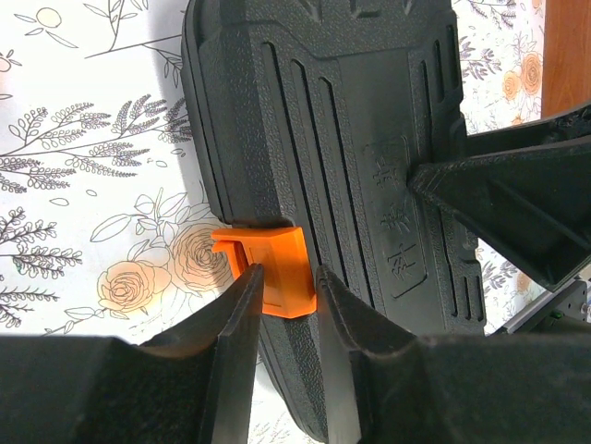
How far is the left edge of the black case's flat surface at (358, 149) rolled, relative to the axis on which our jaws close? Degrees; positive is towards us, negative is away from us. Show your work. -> Normal (right, down, forward): [0.51, 0.11, -0.85]
Line between the fingertips: [1.00, 0.00, 0.00]
Result: 31
